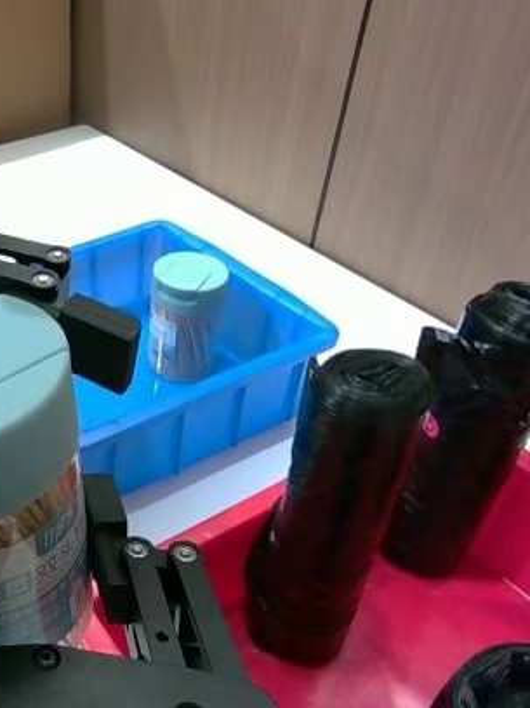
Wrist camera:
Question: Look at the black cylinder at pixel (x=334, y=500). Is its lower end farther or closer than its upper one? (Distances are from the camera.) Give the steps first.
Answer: Ends: lower (x=284, y=659); upper (x=380, y=348)
Axis, upper to lower (right, down, forward): x=-0.16, y=0.81, z=0.57
Result: farther

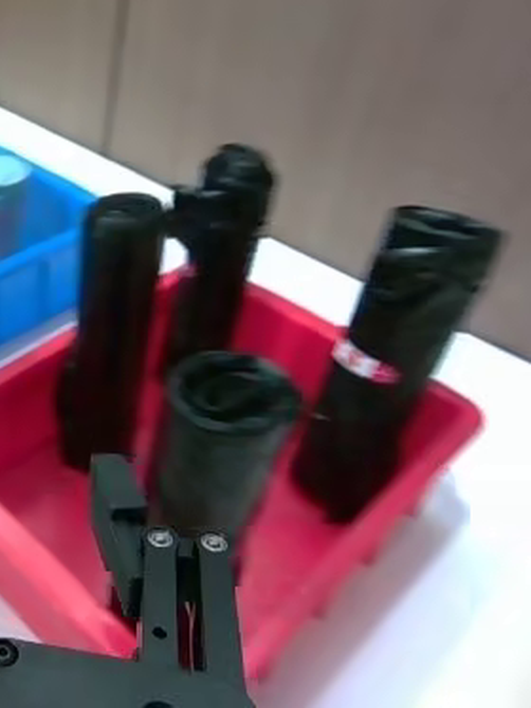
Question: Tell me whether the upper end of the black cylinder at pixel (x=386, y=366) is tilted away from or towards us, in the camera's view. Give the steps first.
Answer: Ends: upper (x=452, y=213); lower (x=321, y=514)
Axis, lower to upper (right, down, forward): x=0.27, y=-0.82, z=-0.51
Result: towards

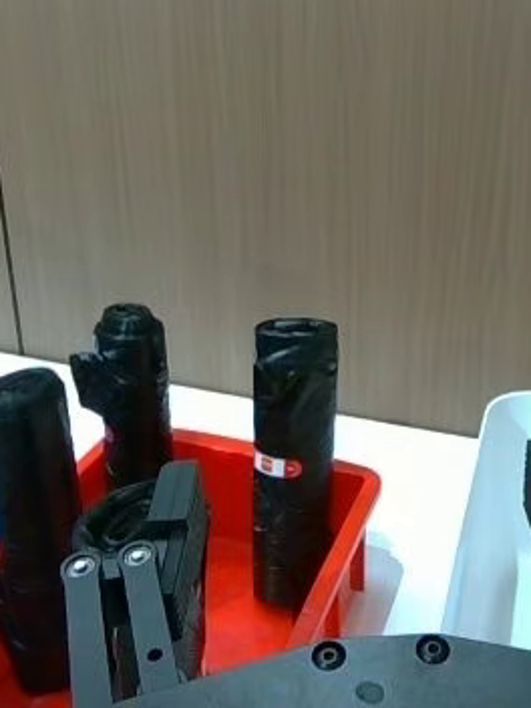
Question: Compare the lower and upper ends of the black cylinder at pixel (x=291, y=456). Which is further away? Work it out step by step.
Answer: Ends: upper (x=292, y=318); lower (x=289, y=608)
Axis, lower to upper (right, down, forward): x=0.00, y=-0.94, z=-0.35
Result: lower

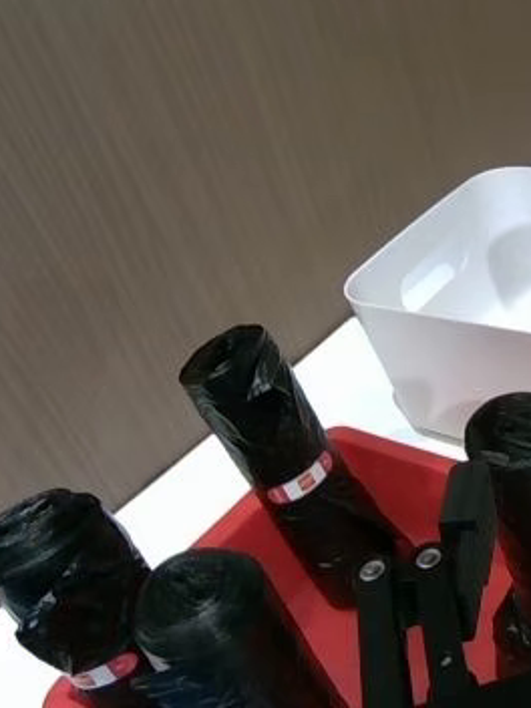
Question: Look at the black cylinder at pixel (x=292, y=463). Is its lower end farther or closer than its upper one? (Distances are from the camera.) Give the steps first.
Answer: Ends: lower (x=374, y=588); upper (x=213, y=339)
Axis, upper to lower (right, down, forward): x=0.47, y=0.79, z=0.40
Result: farther

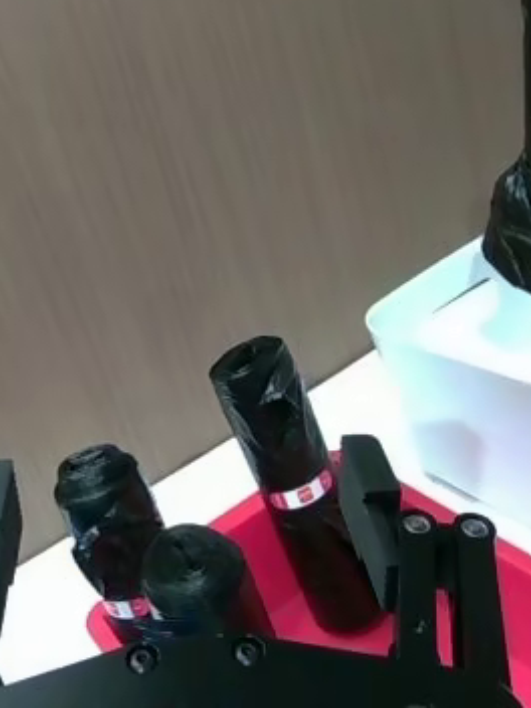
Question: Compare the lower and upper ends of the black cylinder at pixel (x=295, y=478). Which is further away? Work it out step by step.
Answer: Ends: upper (x=249, y=340); lower (x=347, y=634)
Axis, lower to upper (right, down, forward): x=-0.29, y=-0.89, z=-0.35
Result: lower

